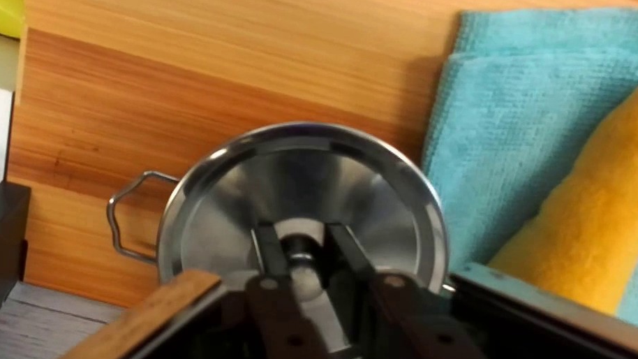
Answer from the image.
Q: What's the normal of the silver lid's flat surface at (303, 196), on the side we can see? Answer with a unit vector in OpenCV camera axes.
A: x=0.13, y=0.26, z=-0.96
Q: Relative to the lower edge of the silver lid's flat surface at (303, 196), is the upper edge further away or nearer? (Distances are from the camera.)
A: Nearer.
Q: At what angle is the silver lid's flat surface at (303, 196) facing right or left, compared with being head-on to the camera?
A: 6 degrees right.
